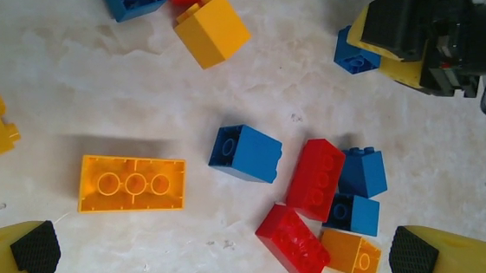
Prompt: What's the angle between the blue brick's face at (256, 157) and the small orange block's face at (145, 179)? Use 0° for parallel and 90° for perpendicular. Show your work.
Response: Normal (right, down, forward): x=0.59, y=-0.03, z=-0.81
Other normal: x=0.59, y=-0.06, z=-0.81
Result: 2 degrees

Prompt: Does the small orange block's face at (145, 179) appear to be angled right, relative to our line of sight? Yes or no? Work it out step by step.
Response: Normal (right, down, forward): x=0.59, y=-0.06, z=-0.81
Result: yes

